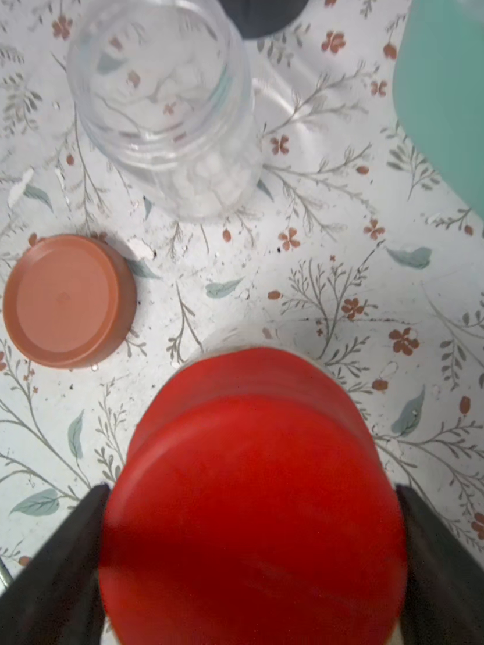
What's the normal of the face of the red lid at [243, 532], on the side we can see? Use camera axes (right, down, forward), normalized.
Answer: [-0.06, 0.01, -1.00]
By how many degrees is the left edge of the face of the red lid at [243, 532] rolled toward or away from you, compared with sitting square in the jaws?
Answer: away by 1 degree
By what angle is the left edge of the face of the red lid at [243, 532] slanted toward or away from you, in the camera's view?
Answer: away by 3 degrees
